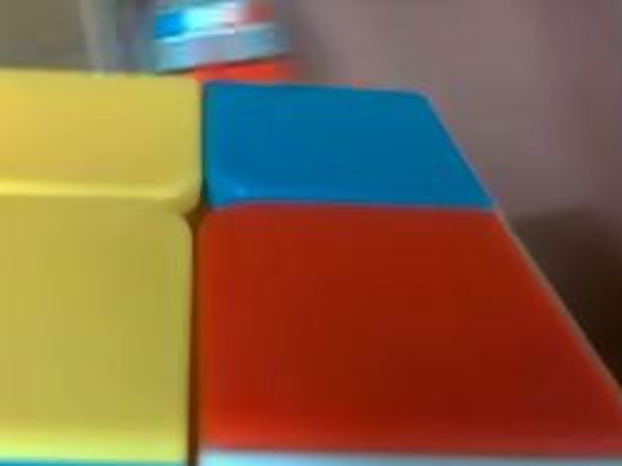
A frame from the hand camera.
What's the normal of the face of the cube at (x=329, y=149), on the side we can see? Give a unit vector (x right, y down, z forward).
x=0.10, y=-0.80, z=-0.60

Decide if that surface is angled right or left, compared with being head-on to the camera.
right

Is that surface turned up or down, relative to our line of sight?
up

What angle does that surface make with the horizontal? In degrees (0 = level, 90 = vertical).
53°

